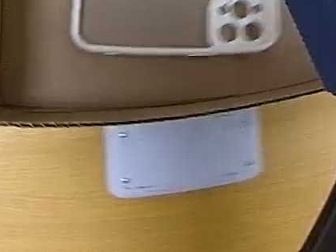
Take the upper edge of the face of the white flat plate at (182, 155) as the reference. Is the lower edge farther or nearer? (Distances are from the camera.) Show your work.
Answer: Normal (right, down, forward): [0.22, 0.16, -0.96]
Result: farther
